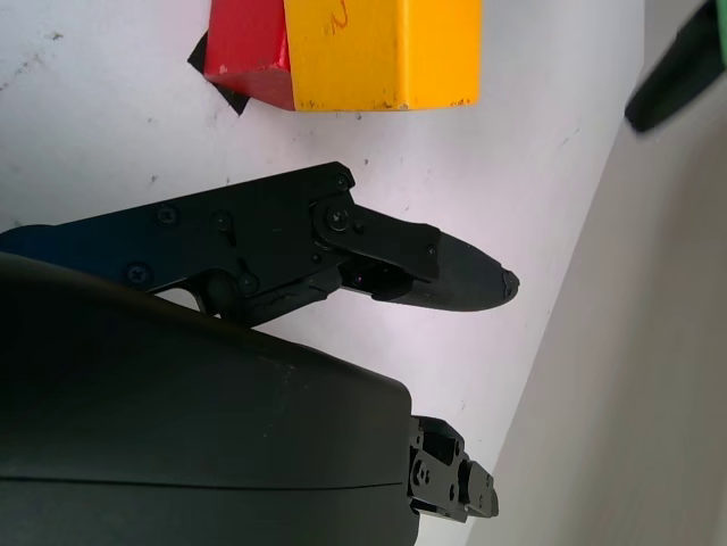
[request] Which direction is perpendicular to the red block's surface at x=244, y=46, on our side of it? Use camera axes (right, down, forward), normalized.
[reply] [-0.63, 0.00, -0.77]
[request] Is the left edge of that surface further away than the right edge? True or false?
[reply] True
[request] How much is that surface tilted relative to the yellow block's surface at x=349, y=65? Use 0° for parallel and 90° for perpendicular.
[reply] 19 degrees
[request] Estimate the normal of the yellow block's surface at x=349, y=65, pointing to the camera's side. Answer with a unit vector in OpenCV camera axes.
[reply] [-0.64, 0.32, -0.70]
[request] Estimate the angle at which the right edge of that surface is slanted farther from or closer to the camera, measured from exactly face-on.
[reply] 42 degrees closer to the camera
